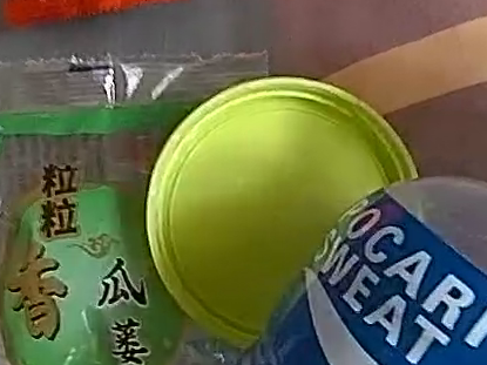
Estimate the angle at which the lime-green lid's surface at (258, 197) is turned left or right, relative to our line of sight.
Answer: 6° right
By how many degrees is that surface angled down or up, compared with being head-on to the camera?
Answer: 3° up
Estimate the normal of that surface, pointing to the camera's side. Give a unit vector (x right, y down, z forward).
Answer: x=0.08, y=-0.06, z=-0.99
